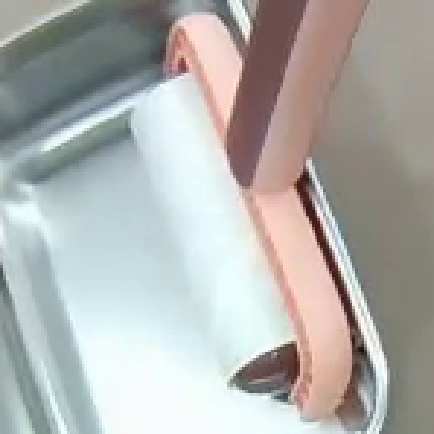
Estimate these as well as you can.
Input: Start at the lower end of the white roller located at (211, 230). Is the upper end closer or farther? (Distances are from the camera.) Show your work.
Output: Ends: upper (153, 84); lower (269, 377)
Axis, lower to upper (right, down, forward): x=-0.34, y=-0.85, z=0.40
Result: farther
